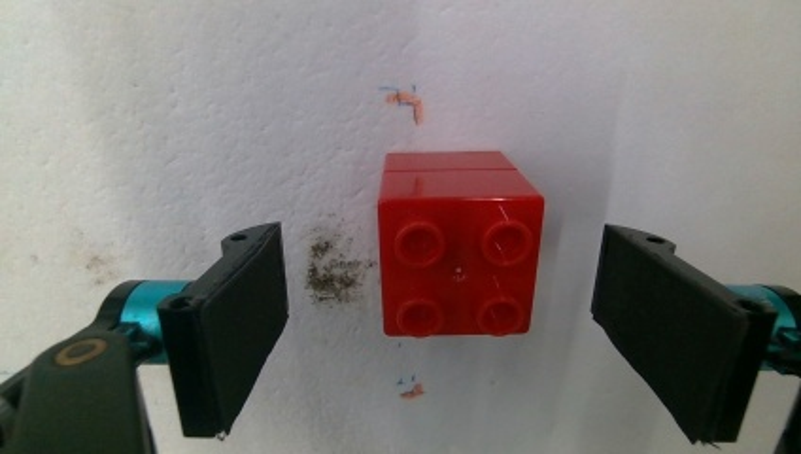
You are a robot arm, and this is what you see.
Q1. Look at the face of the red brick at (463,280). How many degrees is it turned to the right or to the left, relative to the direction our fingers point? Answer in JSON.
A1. {"direction": "none", "degrees": 0}

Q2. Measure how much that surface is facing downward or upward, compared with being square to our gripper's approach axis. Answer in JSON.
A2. {"direction": "none", "degrees": 0}

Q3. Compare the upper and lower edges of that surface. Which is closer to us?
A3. upper

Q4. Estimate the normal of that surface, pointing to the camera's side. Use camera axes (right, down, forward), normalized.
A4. x=0.00, y=0.32, z=-0.95

